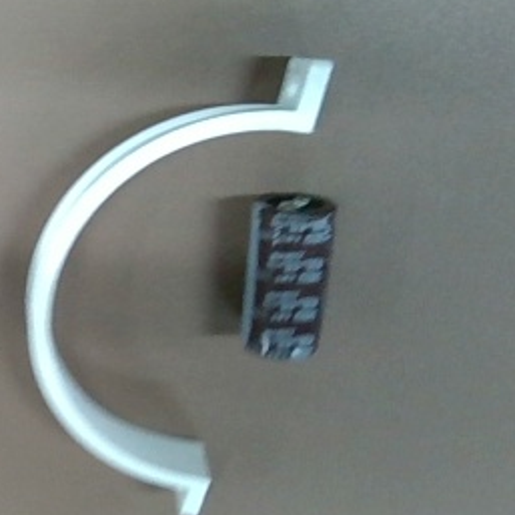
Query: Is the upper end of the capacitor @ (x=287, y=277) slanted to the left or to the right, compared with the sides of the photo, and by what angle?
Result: 4° right
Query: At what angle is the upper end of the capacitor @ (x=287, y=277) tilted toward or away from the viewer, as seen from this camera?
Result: 20° toward
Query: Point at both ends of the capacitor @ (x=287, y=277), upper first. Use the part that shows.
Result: (x=292, y=194) and (x=281, y=359)
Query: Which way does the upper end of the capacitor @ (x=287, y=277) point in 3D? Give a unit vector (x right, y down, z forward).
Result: (0.03, -0.95, -0.32)
